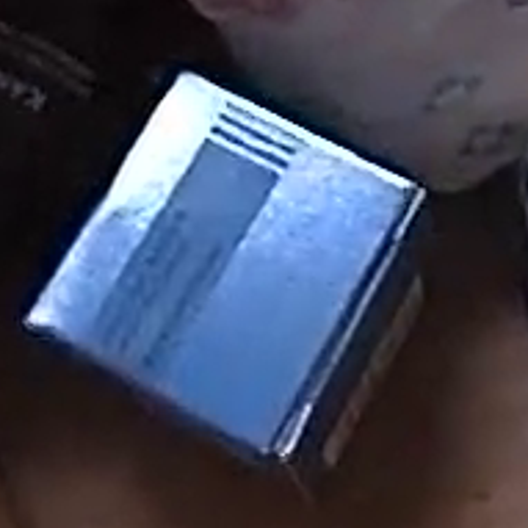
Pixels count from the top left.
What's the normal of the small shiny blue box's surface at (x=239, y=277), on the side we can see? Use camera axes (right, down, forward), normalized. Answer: [-0.12, -0.29, -0.95]
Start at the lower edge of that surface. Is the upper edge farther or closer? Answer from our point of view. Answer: Farther
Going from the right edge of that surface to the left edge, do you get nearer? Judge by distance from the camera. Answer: No
